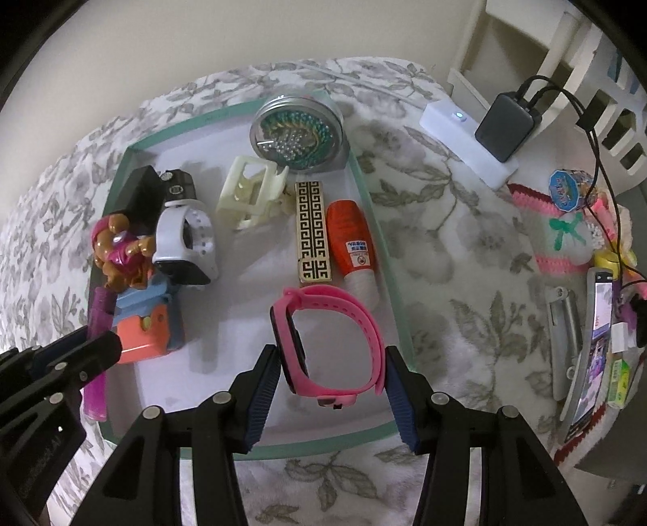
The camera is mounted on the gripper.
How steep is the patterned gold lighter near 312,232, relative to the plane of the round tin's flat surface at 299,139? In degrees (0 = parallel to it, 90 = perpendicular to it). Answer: 79°
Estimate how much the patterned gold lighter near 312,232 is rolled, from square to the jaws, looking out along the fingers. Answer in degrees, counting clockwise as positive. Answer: -6
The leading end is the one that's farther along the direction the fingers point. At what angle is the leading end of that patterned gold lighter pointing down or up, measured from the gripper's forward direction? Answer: Up by 59°
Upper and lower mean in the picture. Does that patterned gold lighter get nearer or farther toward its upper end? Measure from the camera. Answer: Farther
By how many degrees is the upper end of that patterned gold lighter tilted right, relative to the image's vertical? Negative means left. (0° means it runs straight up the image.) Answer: -4
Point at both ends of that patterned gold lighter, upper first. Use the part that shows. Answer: 309,180 and 315,284
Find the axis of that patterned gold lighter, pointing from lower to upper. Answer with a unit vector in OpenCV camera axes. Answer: (-0.08, -0.93, 0.37)
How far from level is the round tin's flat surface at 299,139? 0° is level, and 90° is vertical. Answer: 81°
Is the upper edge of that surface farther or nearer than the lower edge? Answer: Nearer
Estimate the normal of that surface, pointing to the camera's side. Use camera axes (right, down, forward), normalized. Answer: (-0.03, 0.86, -0.51)
